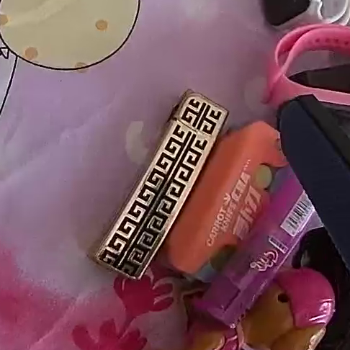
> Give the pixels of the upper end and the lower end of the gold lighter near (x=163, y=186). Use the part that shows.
(x=207, y=97) and (x=115, y=272)
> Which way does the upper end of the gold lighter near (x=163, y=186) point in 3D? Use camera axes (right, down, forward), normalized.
x=0.42, y=-0.87, z=0.25
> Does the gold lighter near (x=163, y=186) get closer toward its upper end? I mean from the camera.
no
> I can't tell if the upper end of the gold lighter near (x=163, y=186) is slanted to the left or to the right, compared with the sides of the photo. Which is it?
right
